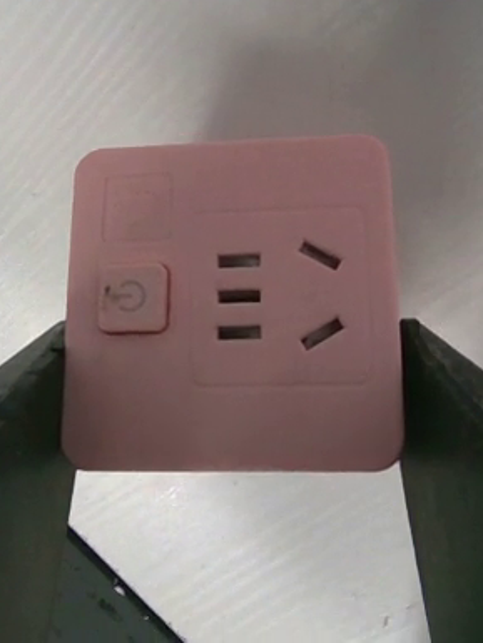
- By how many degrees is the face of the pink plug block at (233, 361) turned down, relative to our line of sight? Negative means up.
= -6
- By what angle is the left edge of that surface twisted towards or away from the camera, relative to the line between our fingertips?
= away from the camera by 7°
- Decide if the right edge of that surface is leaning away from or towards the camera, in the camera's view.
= towards the camera
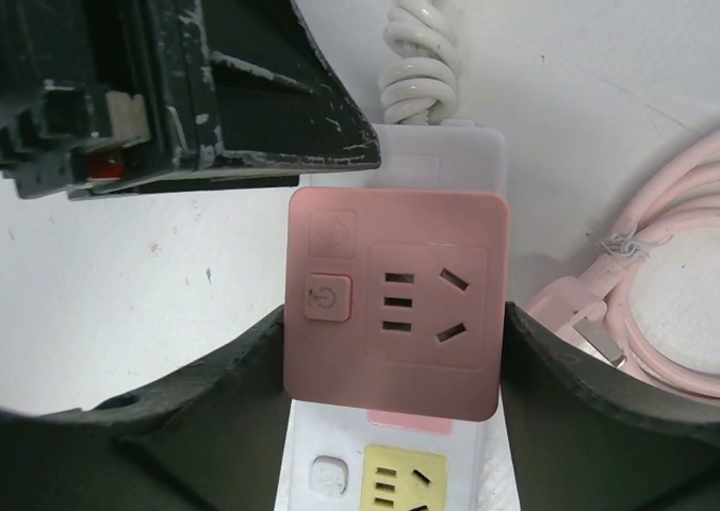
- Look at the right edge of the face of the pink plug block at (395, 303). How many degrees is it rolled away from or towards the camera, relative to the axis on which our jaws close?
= towards the camera by 9°
